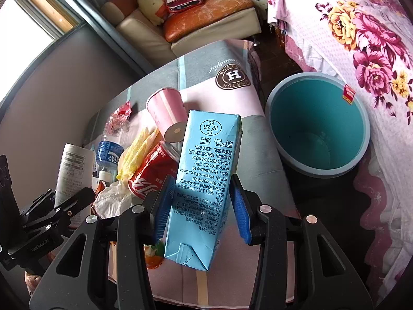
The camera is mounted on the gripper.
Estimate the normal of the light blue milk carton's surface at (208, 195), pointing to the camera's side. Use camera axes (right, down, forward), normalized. (-0.25, -0.07, -0.97)
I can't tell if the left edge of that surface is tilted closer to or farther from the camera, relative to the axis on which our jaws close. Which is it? Farther.
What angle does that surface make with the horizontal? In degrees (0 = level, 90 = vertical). 19°.
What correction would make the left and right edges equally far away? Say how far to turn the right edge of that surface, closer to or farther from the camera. Turn it farther from the camera by 14°.
